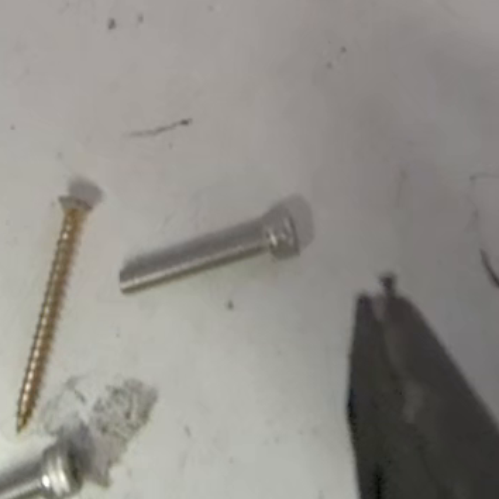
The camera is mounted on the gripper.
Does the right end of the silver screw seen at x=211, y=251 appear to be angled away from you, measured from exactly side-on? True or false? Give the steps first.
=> Ends: right x=304, y=225; left x=118, y=277
Axis, left to right (right, down, forward): (0.96, -0.25, -0.15)
Result: false
